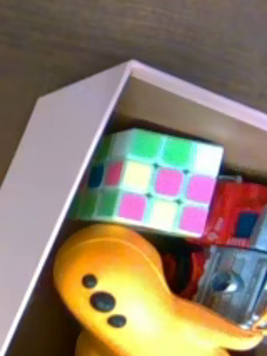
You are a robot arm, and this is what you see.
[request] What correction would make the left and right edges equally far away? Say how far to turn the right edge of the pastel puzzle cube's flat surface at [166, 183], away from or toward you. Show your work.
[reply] Normal (right, down, forward): [0.52, -0.04, -0.85]
Result: Turn it toward me by 34 degrees
